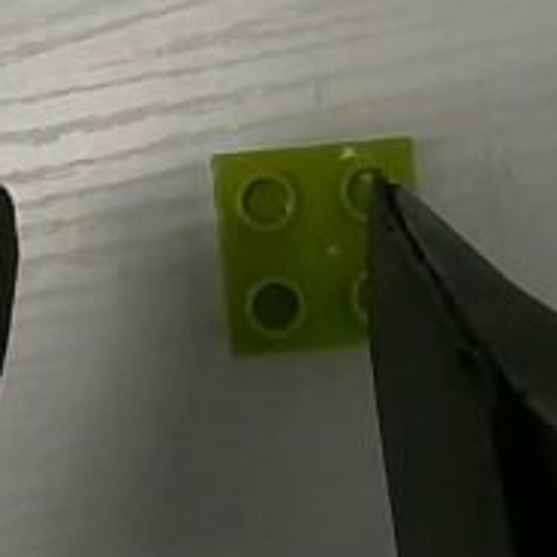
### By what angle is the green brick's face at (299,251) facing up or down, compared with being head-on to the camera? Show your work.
Normal (right, down, forward): (-0.03, 0.10, -0.99)
Result: 4° down.

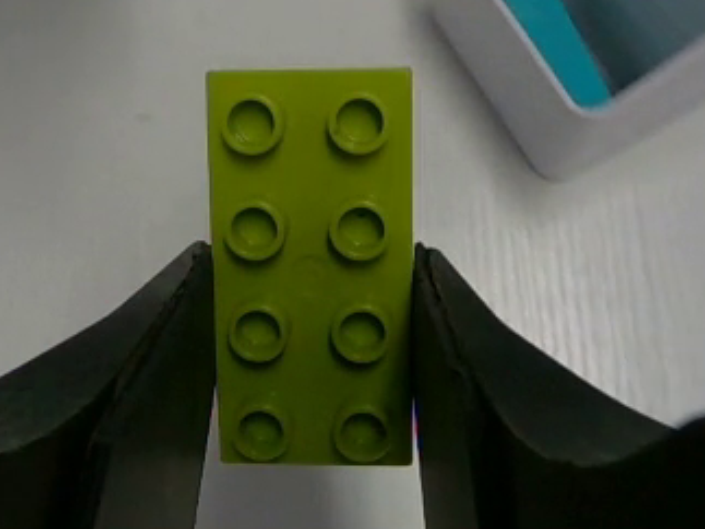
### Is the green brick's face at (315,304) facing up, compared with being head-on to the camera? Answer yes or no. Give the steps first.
Normal (right, down, forward): (-0.04, 0.20, -0.98)
Result: No.

